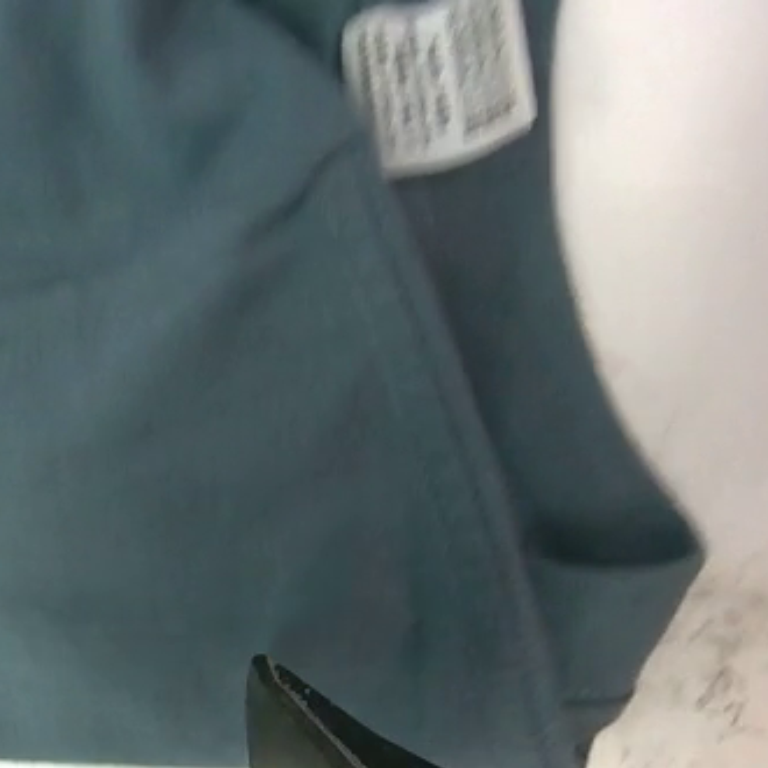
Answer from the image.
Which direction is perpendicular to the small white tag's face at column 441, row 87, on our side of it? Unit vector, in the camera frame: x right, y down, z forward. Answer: [0.08, 0.02, -1.00]
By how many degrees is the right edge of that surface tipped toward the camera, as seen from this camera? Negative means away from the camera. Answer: -7
